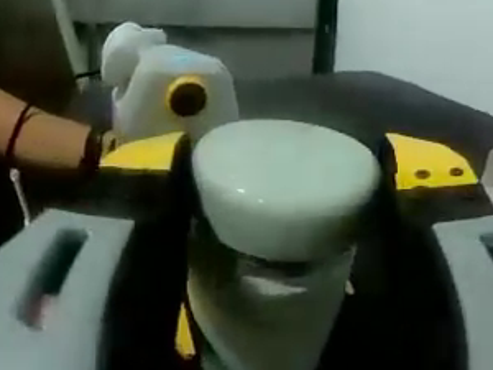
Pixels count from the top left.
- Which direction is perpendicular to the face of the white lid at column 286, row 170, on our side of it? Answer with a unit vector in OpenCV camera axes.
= (0.02, -0.74, -0.67)
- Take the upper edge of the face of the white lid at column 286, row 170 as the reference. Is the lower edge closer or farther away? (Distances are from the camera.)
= Closer
